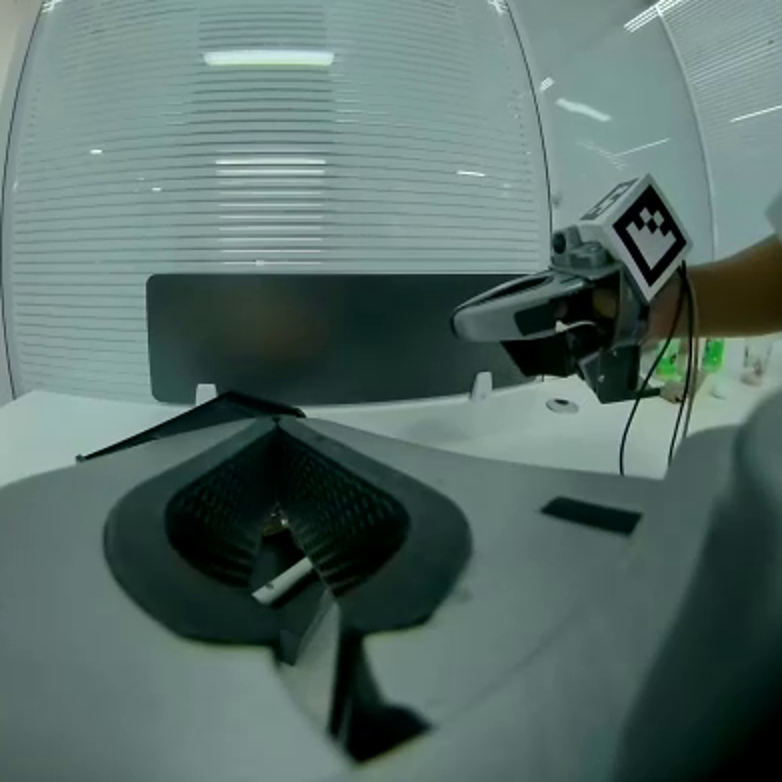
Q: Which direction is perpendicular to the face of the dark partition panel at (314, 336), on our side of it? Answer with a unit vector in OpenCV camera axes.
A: x=0.37, y=0.41, z=-0.83
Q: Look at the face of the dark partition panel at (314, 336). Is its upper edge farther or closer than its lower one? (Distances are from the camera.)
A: Closer
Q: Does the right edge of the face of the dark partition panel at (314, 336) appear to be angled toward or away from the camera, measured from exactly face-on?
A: Away
